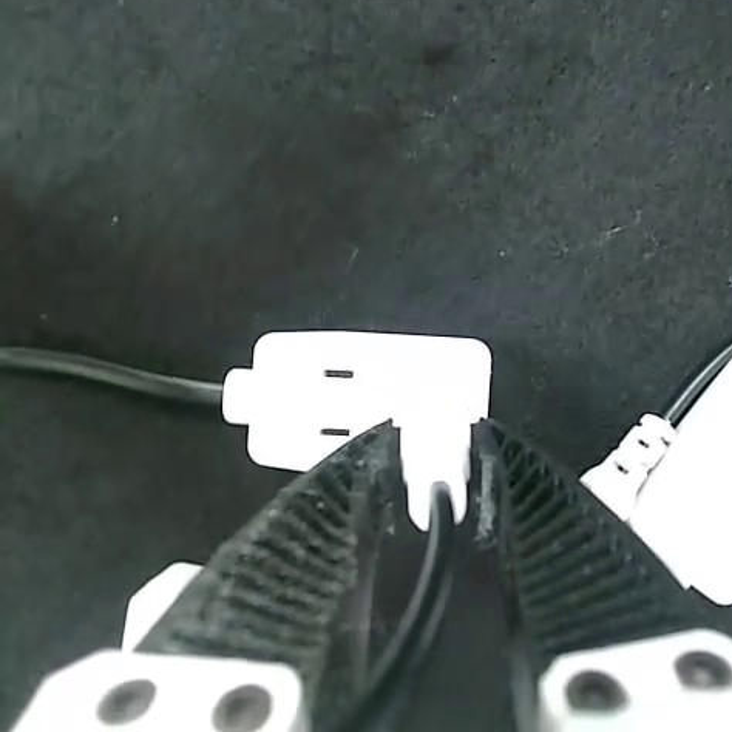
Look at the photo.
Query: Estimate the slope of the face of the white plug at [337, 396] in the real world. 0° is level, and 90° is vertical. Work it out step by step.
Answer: Normal (right, down, forward): x=-0.34, y=-0.02, z=-0.94
Up: x=-0.18, y=0.07, z=-0.98
Result: 11 degrees.
